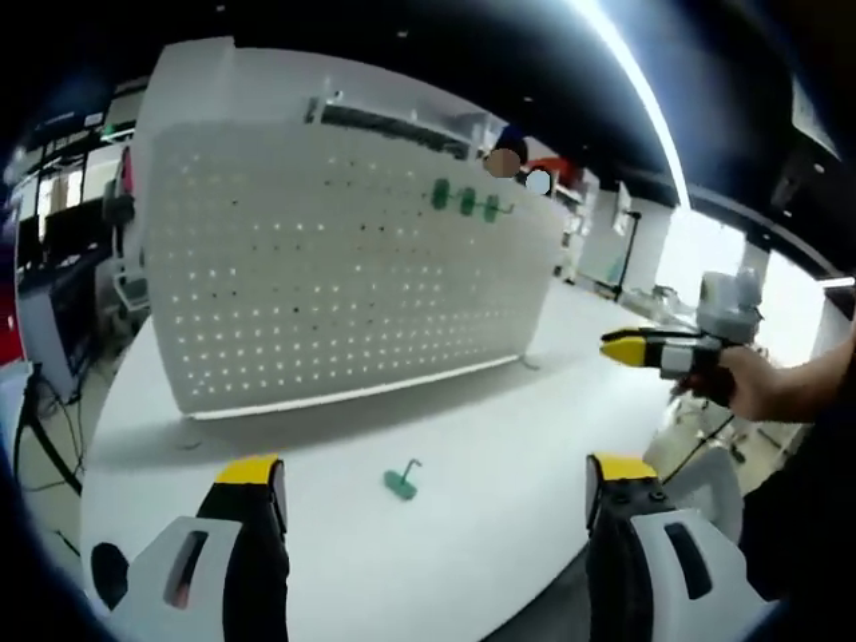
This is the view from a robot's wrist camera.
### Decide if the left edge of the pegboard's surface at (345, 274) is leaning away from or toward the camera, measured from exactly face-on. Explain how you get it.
Normal (right, down, forward): x=0.54, y=0.42, z=-0.73
Result: Toward the camera.

